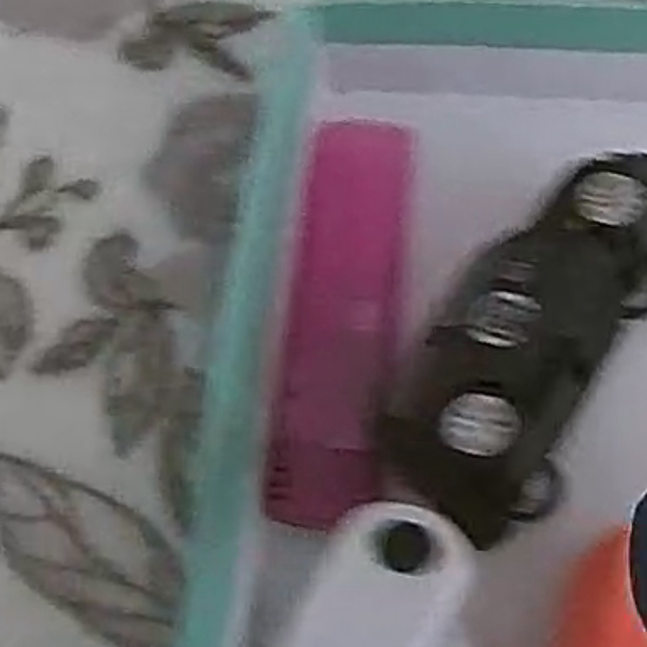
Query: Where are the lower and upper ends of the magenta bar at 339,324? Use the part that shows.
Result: 314,529 and 363,119
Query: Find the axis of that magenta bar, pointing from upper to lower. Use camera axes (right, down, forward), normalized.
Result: [-0.12, 0.94, -0.31]
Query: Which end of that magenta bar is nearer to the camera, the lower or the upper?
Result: lower
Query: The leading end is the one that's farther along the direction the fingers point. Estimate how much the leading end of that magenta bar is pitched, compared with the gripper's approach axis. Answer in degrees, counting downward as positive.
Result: -50
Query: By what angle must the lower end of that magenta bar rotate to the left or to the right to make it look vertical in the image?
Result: turn it 7 deg right
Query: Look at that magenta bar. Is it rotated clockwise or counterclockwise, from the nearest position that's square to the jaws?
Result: CW
